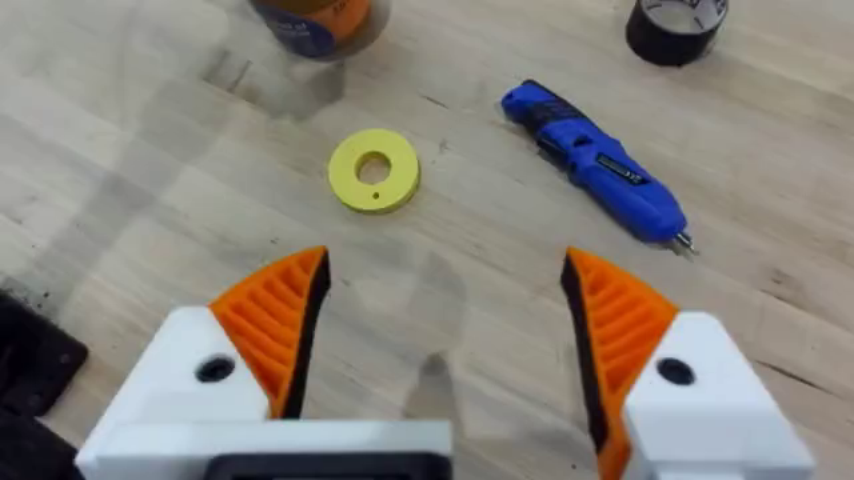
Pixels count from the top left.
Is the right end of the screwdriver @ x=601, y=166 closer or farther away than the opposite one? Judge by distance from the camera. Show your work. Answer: Ends: right x=695, y=254; left x=514, y=85
Axis, left to right (right, down, forward): [0.60, 0.73, -0.33]
Result: Closer
